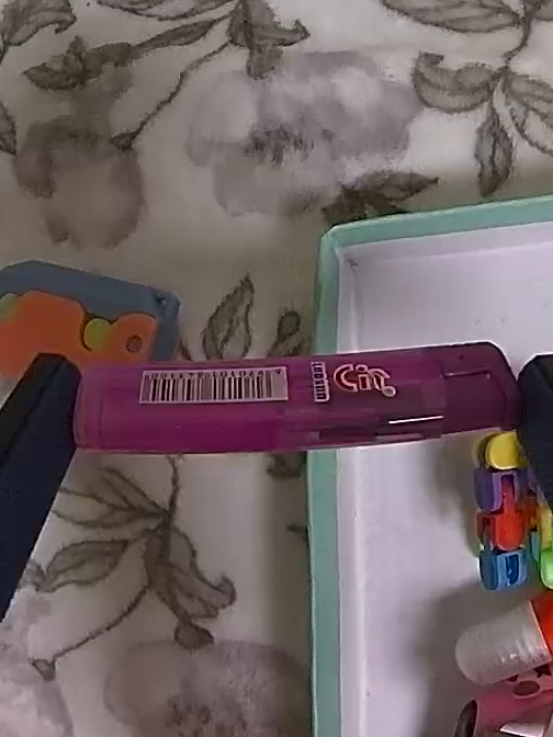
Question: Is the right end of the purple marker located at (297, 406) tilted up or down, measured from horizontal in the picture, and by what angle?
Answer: 5° up.

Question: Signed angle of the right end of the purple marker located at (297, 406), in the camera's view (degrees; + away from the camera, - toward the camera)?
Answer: 5

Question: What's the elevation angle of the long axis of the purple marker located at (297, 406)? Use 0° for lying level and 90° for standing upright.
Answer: 18°.

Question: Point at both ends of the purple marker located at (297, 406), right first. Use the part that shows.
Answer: (518, 379) and (75, 417)

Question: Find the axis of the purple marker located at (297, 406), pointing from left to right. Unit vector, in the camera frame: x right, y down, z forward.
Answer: x=1.00, y=-0.08, z=0.05

